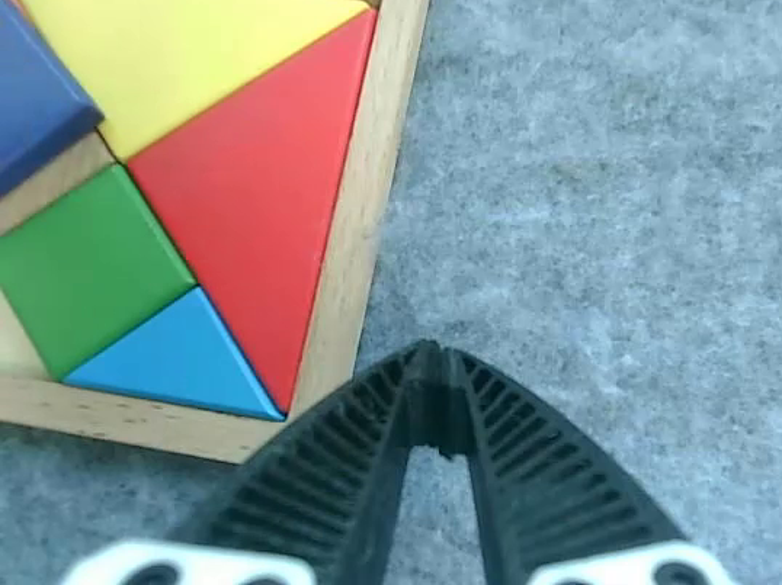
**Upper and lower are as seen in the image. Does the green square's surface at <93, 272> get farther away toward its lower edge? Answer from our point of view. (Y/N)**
N

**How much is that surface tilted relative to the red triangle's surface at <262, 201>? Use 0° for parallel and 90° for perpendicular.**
1 degree

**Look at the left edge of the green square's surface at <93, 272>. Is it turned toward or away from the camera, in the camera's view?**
away

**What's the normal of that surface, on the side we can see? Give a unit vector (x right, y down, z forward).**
[-0.16, -0.16, -0.97]

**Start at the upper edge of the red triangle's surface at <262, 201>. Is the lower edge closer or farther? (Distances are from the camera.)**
closer

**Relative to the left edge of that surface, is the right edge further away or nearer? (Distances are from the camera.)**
nearer

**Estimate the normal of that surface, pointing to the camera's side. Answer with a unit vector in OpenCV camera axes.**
[-0.14, -0.16, -0.98]

